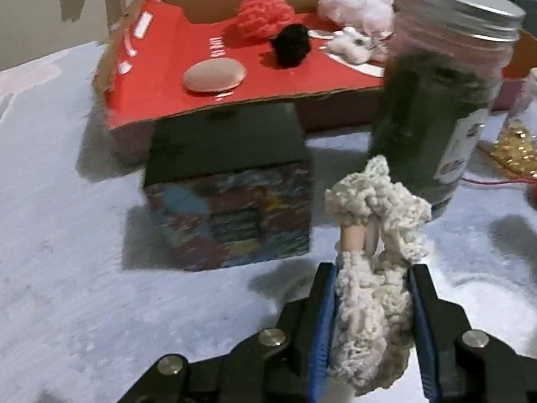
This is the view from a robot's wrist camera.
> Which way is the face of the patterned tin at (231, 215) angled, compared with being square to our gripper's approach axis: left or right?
Right.
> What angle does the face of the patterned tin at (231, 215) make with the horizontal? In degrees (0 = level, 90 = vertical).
90 degrees.
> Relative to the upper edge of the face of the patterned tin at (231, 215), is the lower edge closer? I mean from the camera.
No.
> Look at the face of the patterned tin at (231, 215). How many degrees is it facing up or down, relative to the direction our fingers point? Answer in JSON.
{"direction": "down", "degrees": 34}
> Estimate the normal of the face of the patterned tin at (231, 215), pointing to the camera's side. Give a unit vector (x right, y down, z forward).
(0.13, 0.74, -0.66)
